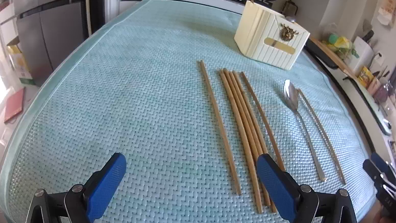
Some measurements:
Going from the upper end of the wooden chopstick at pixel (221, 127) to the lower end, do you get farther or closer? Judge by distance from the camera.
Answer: closer
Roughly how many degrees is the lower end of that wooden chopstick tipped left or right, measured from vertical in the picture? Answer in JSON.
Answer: {"direction": "right", "degrees": 16}
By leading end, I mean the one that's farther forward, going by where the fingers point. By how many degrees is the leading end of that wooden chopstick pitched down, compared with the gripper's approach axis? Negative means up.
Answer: -34
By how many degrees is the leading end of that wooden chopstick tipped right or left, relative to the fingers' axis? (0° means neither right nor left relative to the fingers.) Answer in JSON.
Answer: {"direction": "left", "degrees": 9}
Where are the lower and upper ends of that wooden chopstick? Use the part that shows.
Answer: (239, 195) and (200, 60)
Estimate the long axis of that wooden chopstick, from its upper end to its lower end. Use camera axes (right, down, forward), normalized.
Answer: (0.16, 0.76, -0.63)
